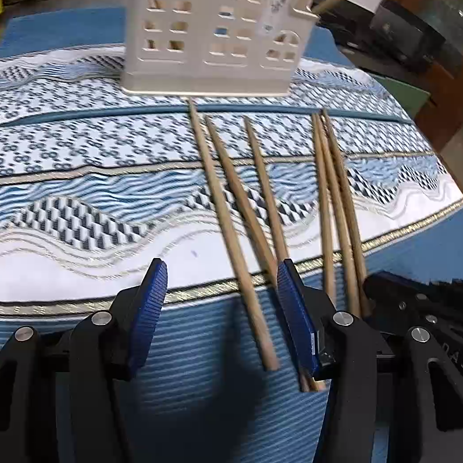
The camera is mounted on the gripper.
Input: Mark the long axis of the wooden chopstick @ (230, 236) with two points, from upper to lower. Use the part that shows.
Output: (188, 99) and (272, 371)
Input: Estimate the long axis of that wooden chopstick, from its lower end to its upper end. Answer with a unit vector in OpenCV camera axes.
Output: [-0.28, -0.87, 0.41]
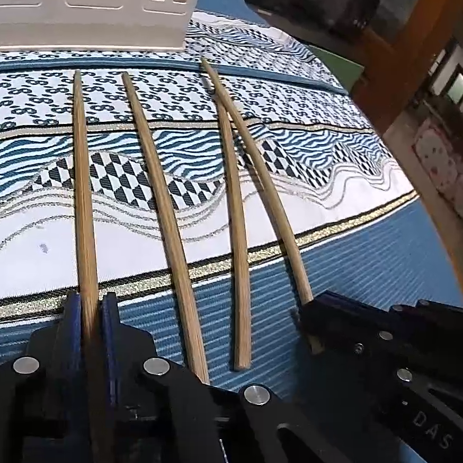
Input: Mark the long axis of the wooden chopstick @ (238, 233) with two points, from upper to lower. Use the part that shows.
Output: (219, 98) and (241, 369)
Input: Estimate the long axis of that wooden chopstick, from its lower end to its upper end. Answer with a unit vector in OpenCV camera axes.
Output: [-0.06, -0.83, 0.56]
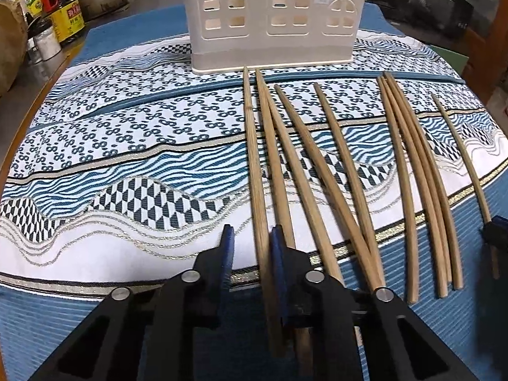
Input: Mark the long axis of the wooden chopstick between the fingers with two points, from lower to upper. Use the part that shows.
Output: (275, 356) and (243, 67)
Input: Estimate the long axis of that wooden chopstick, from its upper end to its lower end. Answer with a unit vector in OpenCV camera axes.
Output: [0.09, 0.87, -0.49]
